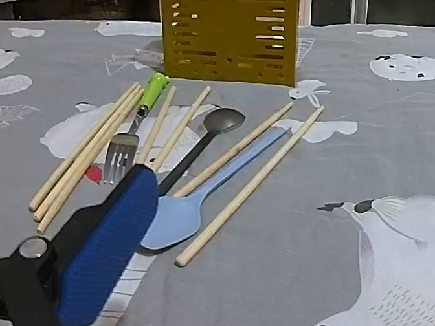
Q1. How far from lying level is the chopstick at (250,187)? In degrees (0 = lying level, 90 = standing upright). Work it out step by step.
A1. Ends: lower (177,265); upper (322,107)
Axis, upper to lower (right, down, forward): (-0.55, 0.49, -0.67)
Up: (-0.07, -0.82, -0.57)
Result: 1°

